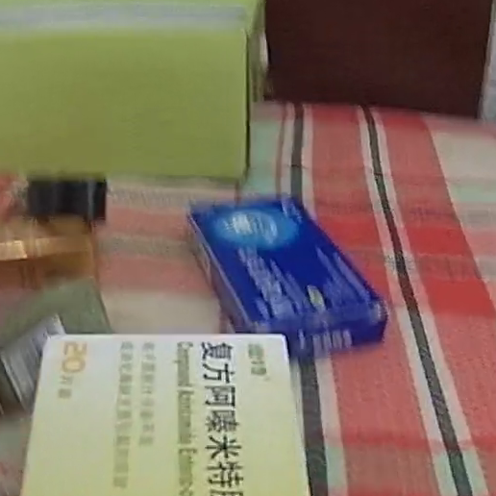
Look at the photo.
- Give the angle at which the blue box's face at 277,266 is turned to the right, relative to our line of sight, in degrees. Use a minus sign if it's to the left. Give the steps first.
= Normal (right, down, forward): (-0.01, -0.88, -0.48)
Result: 2
